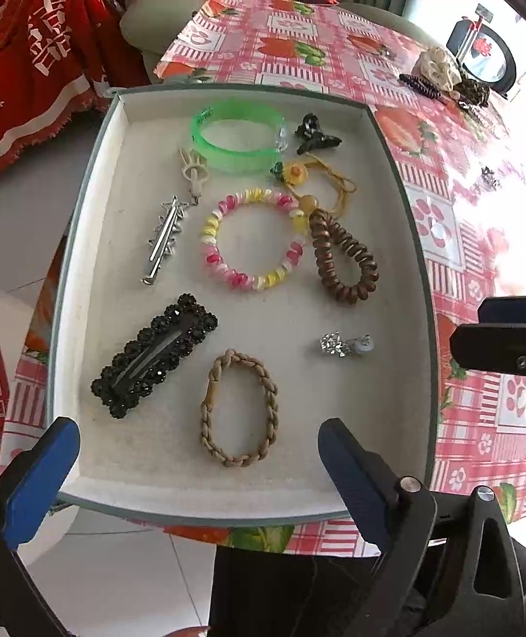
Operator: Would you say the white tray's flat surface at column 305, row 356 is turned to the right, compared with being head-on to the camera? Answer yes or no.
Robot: yes
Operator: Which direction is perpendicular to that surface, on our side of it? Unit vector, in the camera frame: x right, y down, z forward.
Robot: x=0.14, y=-0.23, z=-0.96
